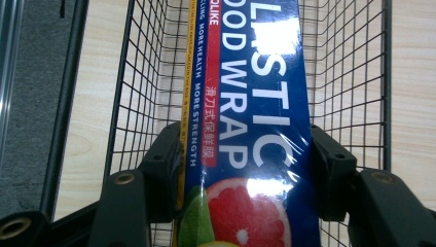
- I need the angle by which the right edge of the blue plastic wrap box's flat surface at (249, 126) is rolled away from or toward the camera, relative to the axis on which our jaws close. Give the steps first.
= Normal (right, down, forward): [0.03, -0.29, -0.96]
Line between the fingertips: [1.00, 0.01, 0.00]
Result: 2 deg away
